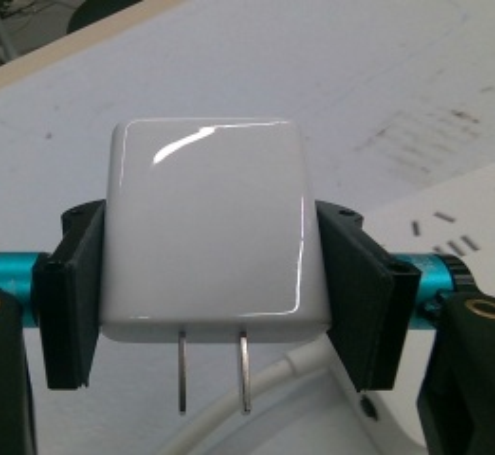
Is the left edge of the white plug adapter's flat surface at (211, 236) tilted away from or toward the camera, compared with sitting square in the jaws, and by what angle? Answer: 3 deg away from the camera
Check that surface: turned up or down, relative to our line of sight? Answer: up
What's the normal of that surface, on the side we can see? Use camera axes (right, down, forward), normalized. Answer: x=0.12, y=-0.38, z=-0.92
